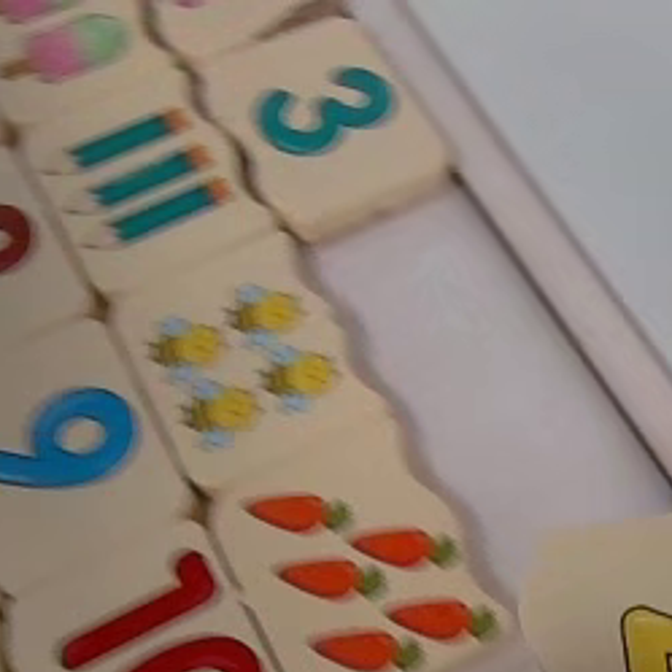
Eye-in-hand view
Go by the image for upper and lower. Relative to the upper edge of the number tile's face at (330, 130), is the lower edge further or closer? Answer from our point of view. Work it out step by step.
Normal (right, down, forward): [-0.14, -0.57, -0.81]
Result: Closer

